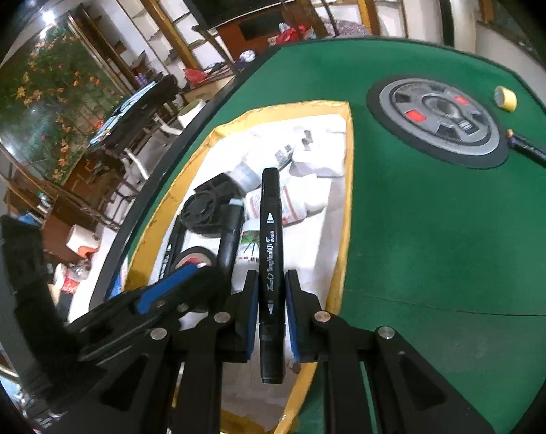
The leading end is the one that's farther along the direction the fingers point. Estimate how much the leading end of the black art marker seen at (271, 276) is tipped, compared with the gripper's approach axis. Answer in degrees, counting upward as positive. 44
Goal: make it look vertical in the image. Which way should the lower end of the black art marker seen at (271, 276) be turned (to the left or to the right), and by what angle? Turn it 1 degree to the left.
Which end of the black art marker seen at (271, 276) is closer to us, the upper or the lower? The lower end.
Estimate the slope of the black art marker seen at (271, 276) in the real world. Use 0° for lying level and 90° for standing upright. 0 degrees.
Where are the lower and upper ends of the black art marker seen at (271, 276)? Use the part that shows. (273, 383) and (270, 167)
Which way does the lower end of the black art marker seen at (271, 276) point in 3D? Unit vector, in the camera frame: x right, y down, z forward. (0.01, 0.85, -0.53)
